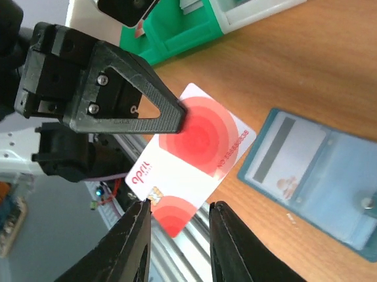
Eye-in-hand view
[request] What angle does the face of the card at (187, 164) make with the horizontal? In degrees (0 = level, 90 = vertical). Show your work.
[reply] Normal (right, down, forward): (-0.47, -0.02, -0.88)
Up: (-0.59, -0.25, -0.77)
Result: 16°
